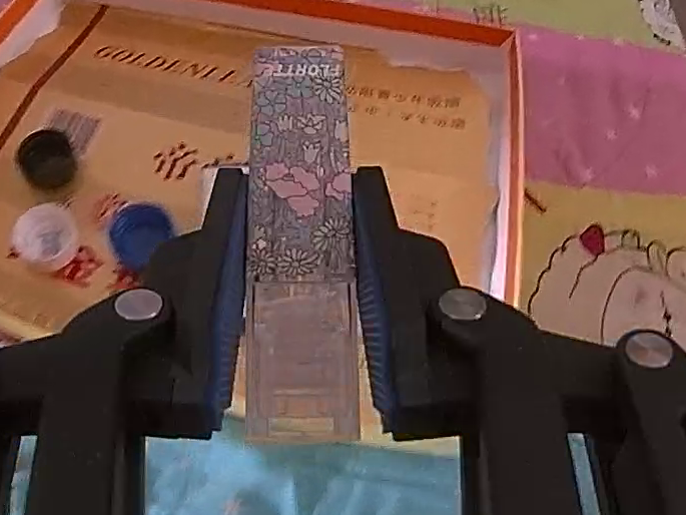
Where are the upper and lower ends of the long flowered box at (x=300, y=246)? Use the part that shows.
(x=298, y=45) and (x=303, y=444)
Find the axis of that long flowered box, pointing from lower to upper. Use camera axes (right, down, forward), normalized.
(-0.04, -0.98, 0.21)
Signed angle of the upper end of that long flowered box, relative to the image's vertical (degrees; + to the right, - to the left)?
-1
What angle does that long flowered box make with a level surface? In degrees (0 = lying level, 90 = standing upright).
17°
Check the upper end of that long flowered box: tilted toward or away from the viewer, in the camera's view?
away
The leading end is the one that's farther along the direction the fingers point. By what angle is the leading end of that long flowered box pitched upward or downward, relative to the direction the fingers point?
42° up
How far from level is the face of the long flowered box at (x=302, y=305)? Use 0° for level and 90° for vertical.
18°
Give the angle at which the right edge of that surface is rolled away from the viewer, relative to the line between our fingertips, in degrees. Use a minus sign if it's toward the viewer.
-2
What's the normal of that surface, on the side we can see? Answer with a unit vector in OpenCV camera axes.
(0.03, -0.20, -0.98)
